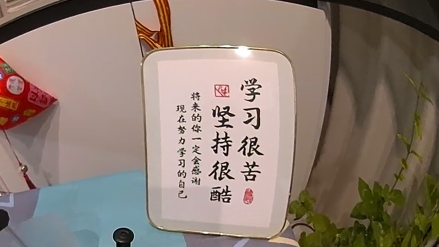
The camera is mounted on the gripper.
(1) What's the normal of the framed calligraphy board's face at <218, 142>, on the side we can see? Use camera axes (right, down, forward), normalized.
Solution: [0.01, 0.02, -1.00]
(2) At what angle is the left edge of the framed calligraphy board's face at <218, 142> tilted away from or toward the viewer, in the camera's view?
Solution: 0 deg
